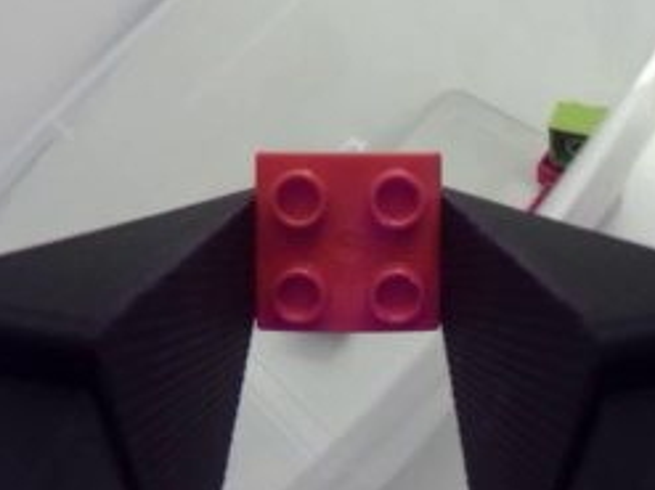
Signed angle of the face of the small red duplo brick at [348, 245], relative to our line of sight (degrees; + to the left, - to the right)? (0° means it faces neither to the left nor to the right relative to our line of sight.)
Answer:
0
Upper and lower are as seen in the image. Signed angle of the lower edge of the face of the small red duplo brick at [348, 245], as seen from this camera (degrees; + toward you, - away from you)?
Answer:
-7
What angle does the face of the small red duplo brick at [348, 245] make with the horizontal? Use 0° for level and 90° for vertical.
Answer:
35 deg
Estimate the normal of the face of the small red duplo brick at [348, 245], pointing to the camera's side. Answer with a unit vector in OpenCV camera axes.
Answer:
[-0.03, 0.13, -0.99]
